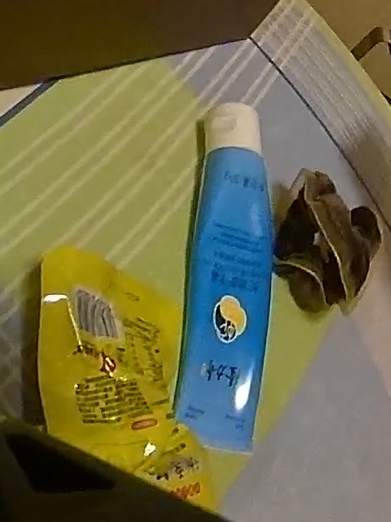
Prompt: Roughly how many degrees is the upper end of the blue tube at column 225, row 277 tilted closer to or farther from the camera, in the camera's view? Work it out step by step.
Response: Ends: upper column 227, row 102; lower column 197, row 449
Axis, lower to upper (right, down, forward): [0.08, -0.97, 0.22]
Result: 13 deg farther from the camera

